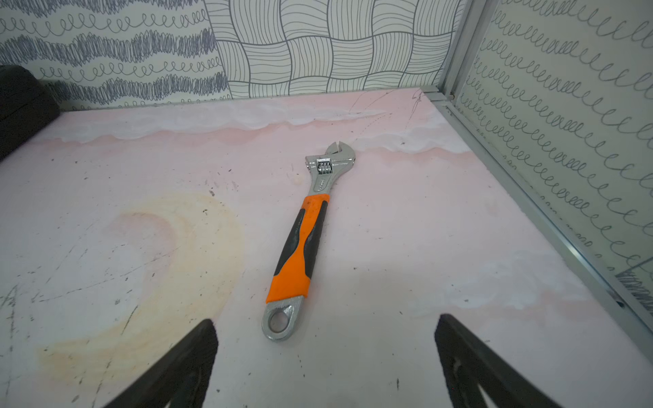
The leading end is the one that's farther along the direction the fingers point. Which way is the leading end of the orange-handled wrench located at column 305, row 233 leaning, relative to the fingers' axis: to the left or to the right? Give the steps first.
Ends: upper column 335, row 139; lower column 271, row 339
Axis, lower to upper (right, down, forward): [0.22, -0.73, 0.64]
Fingers: [0.00, -0.46, 0.89]
Result: Right
